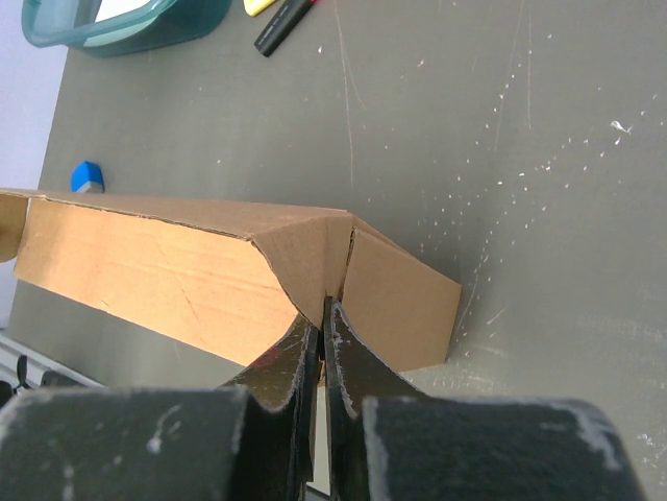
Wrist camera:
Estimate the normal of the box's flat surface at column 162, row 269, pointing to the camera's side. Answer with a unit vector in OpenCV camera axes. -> x=-0.49, y=-0.16, z=-0.85
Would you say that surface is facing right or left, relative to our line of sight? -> left
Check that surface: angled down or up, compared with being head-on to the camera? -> up
